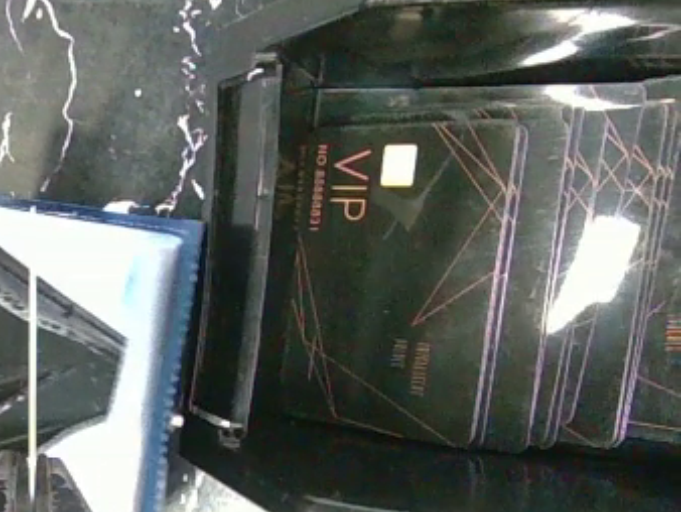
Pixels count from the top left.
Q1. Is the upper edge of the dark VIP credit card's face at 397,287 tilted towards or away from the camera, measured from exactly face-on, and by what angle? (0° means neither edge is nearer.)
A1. towards by 1°

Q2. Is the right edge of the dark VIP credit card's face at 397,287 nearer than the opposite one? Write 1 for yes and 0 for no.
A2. 1

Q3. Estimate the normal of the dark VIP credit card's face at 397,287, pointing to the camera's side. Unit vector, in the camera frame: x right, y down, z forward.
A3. [-0.29, -0.01, -0.96]

